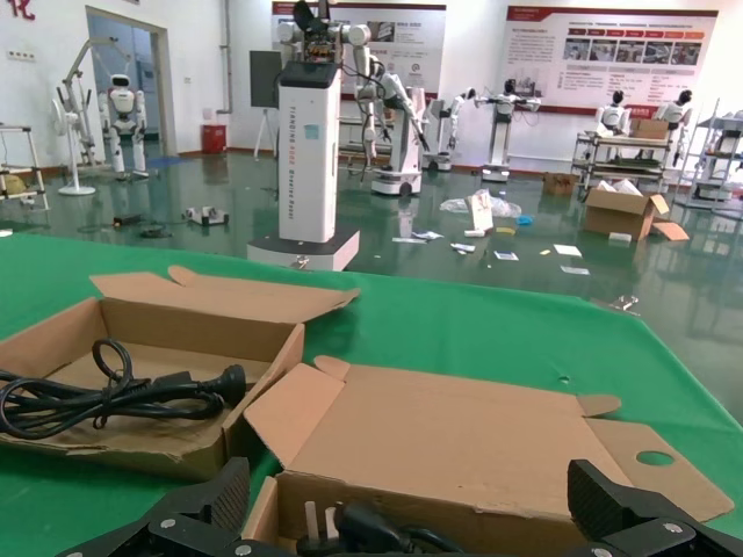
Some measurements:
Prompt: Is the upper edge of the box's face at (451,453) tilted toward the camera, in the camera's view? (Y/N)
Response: N

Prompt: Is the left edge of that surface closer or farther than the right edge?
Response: closer

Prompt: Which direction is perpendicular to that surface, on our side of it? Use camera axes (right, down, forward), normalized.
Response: (0.08, -0.99, -0.15)

